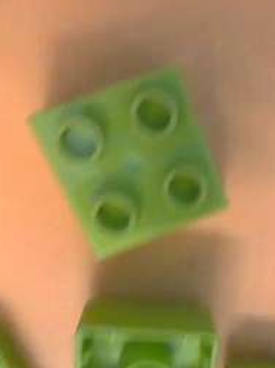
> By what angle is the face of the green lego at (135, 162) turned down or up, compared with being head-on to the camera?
4 deg down
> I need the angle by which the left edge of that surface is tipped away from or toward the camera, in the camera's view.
2 deg away from the camera
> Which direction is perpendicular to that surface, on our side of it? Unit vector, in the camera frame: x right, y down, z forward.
x=-0.03, y=0.11, z=-0.99
